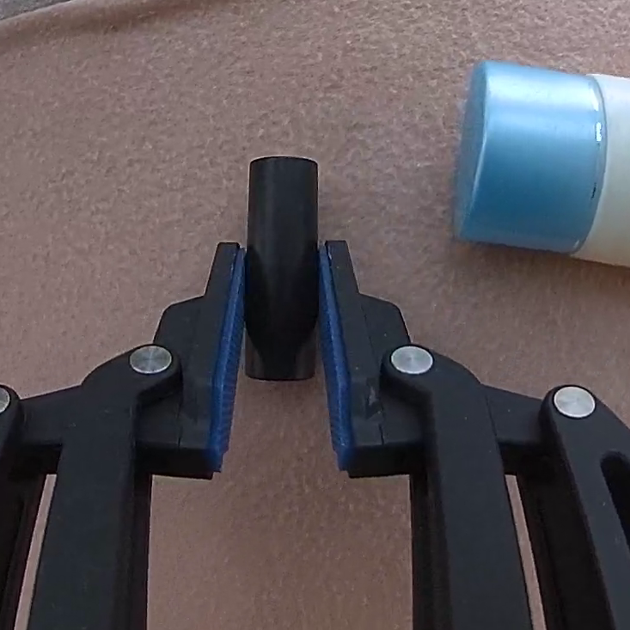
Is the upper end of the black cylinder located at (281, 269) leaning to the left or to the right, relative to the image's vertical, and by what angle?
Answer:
to the right by 1°
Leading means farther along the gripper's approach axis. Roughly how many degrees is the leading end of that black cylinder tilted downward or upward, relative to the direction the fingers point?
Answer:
upward by 56°
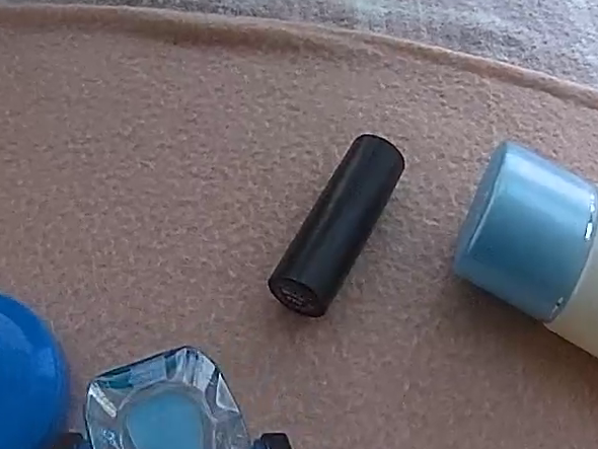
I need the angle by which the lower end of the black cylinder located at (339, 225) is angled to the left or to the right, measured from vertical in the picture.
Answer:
to the left by 30°
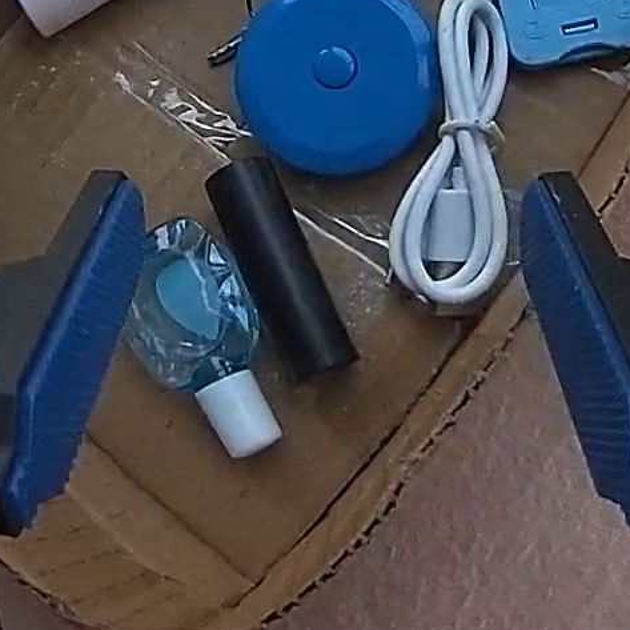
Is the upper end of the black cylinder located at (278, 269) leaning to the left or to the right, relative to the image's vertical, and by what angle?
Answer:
to the left by 22°
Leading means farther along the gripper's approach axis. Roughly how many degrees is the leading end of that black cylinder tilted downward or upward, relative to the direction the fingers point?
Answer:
upward by 43°
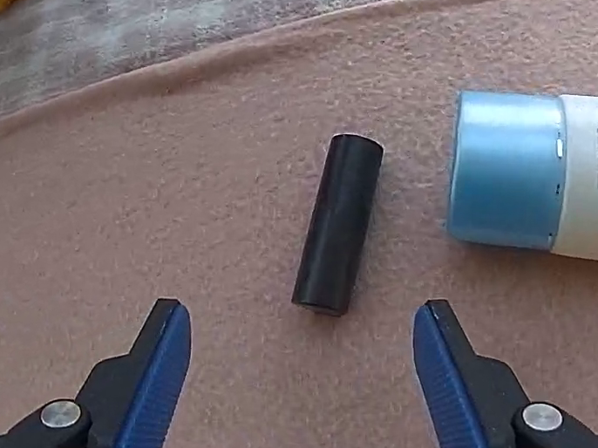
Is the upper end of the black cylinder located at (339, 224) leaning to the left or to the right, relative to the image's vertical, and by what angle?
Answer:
to the right by 13°
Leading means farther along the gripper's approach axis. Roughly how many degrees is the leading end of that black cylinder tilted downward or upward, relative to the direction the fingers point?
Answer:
upward by 57°
